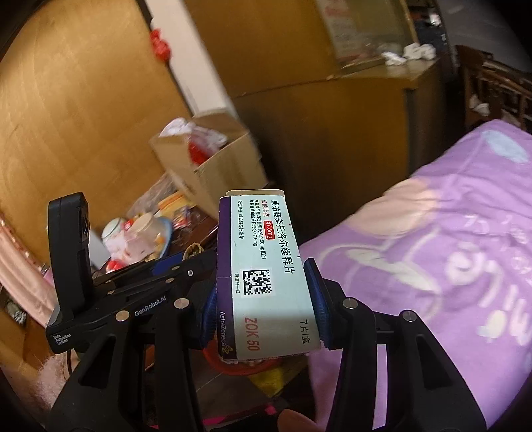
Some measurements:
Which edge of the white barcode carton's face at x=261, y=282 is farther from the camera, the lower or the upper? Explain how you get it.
Normal (right, down, forward): (0.06, -0.70, -0.71)
Result: The upper edge.
